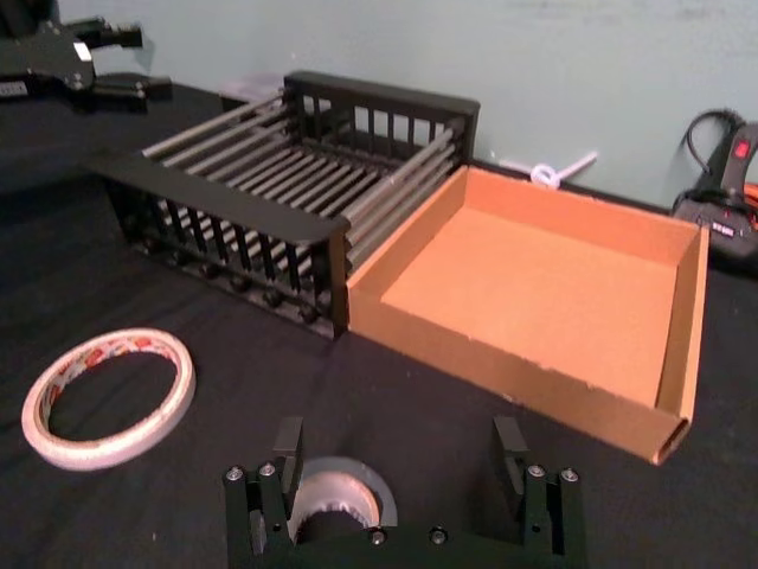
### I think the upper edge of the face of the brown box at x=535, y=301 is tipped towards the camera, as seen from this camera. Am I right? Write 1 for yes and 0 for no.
0

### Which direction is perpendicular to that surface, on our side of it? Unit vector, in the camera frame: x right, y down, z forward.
x=-0.01, y=-0.77, z=-0.64

